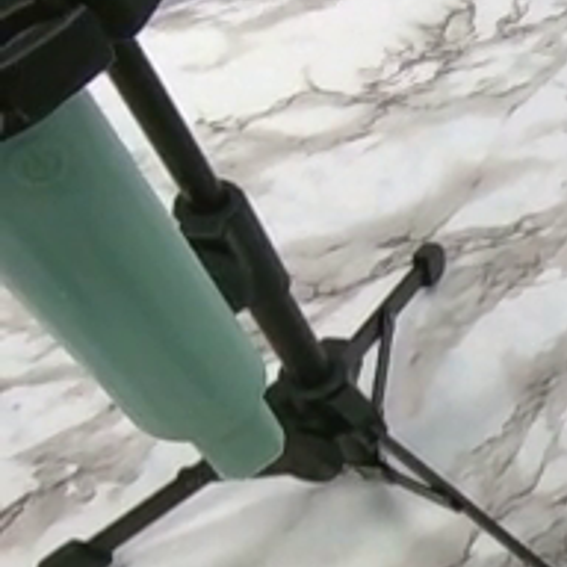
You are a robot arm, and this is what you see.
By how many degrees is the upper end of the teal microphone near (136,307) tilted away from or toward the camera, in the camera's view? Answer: toward the camera by 50 deg
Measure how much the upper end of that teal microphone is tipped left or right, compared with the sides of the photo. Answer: left by 35 deg
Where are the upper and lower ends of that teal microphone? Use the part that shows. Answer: (2,115) and (251,475)
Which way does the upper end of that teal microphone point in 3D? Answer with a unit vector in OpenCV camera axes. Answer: [-0.24, -0.60, -0.76]
